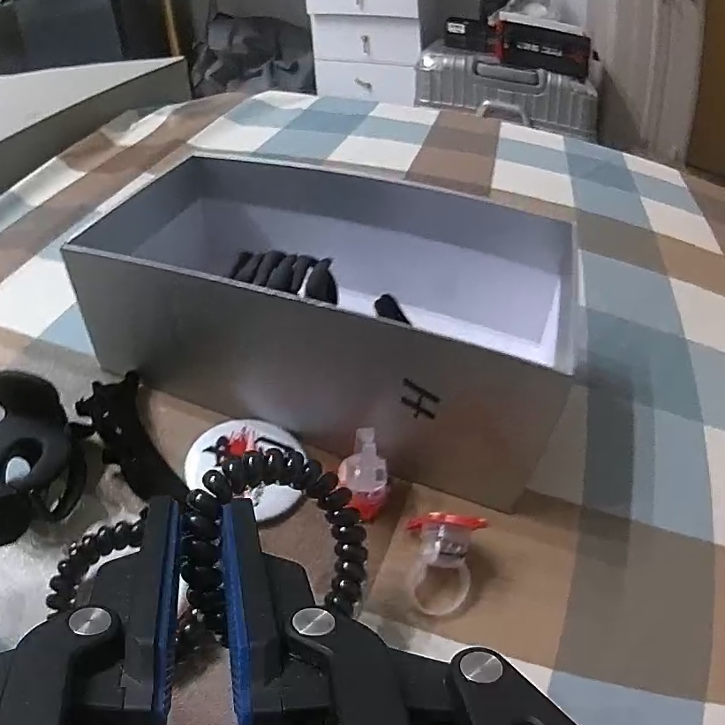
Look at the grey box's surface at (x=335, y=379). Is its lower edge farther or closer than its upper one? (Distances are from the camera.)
farther
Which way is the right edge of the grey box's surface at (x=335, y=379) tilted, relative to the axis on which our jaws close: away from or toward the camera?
toward
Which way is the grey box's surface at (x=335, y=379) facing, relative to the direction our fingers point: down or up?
down
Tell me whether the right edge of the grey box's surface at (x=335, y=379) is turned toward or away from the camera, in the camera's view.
toward
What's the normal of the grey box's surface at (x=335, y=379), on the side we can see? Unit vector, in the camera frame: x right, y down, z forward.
[-0.34, 0.61, -0.72]
